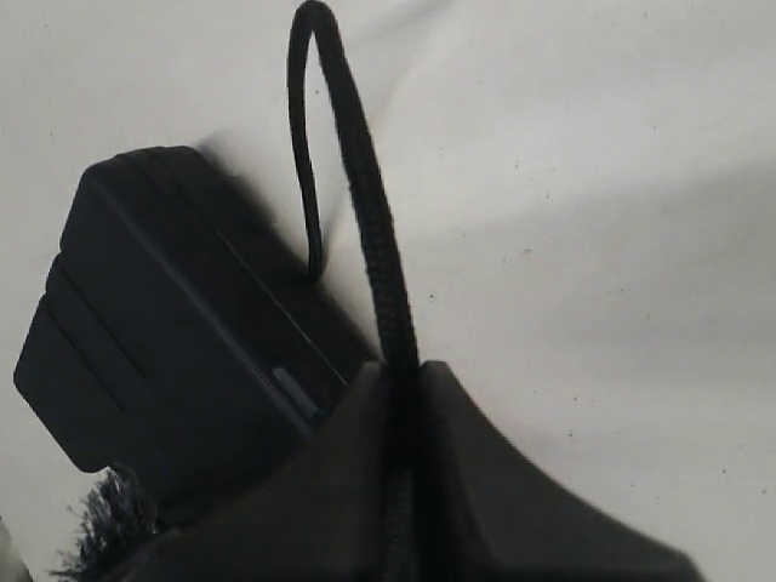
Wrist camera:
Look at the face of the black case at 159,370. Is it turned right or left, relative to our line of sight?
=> Left
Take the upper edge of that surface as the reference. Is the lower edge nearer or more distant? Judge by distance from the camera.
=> More distant
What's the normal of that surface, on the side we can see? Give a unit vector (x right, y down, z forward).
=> x=-0.52, y=0.36, z=-0.78
